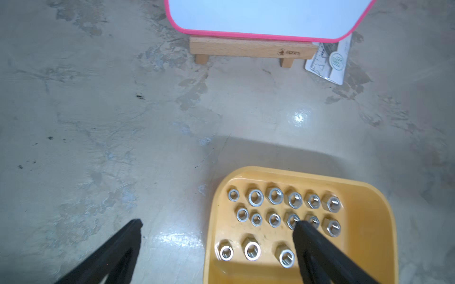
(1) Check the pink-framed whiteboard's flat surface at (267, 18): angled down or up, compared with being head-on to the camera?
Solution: down
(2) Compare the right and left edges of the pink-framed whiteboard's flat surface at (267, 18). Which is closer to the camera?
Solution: the left edge
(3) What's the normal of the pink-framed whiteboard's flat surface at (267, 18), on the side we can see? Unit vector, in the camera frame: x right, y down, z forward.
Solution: [0.16, 0.87, -0.47]
